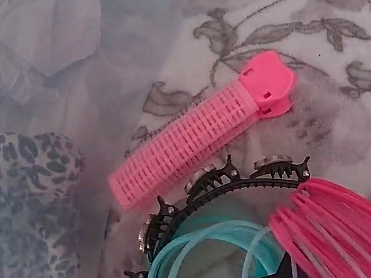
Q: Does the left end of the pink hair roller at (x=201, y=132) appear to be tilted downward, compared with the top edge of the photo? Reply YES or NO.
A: YES
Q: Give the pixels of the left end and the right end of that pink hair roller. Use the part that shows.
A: (x=116, y=200) and (x=293, y=72)
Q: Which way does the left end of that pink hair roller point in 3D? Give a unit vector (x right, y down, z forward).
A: x=-0.82, y=0.57, z=0.01
